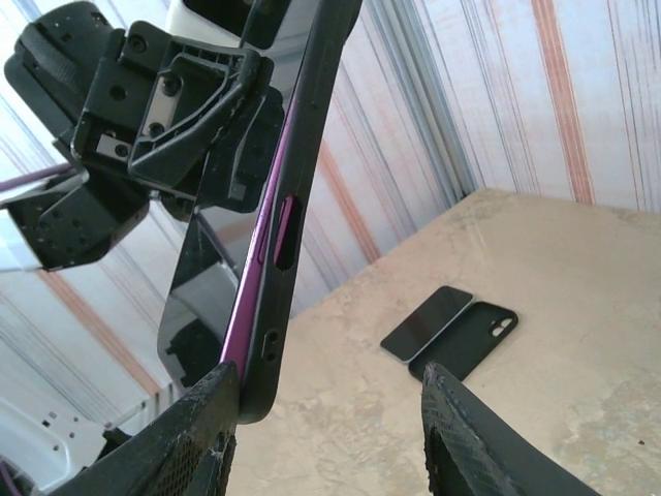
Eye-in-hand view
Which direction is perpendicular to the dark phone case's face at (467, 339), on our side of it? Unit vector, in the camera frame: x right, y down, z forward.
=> (-0.44, -0.79, -0.42)
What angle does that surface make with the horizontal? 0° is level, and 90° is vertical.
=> 1 degree
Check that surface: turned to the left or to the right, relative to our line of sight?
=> left
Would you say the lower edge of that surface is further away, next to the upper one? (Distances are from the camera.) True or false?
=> false
